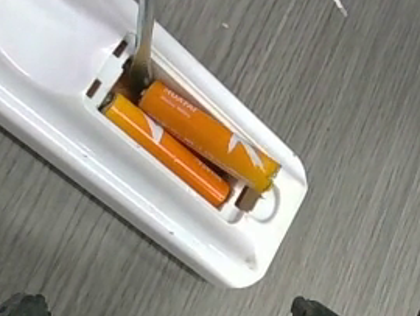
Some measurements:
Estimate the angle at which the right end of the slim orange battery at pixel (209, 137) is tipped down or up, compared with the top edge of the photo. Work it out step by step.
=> Ends: right (273, 182); left (144, 92)
Result: Down by 35°.
